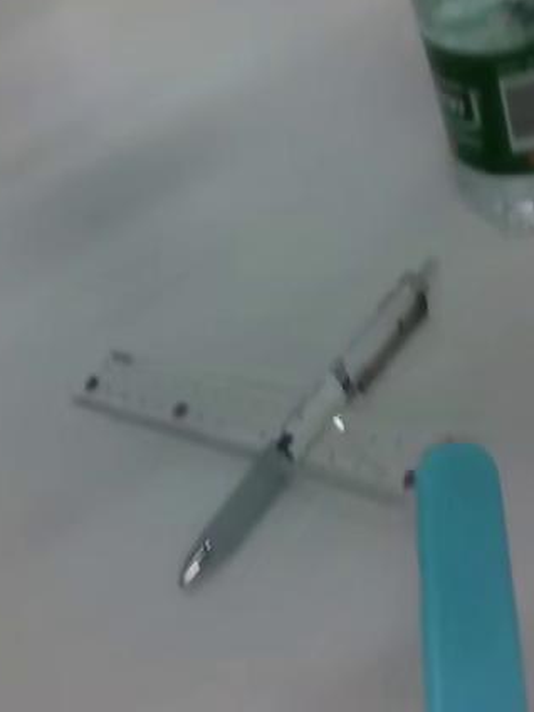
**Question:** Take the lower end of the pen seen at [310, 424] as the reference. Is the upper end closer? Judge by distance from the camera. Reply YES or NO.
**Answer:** NO

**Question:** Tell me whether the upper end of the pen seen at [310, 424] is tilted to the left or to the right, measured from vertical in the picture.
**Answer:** to the right

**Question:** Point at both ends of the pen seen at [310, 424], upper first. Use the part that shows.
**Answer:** [438, 265] and [181, 586]

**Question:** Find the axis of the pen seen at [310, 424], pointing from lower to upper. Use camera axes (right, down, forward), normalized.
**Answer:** x=0.61, y=-0.72, z=0.33

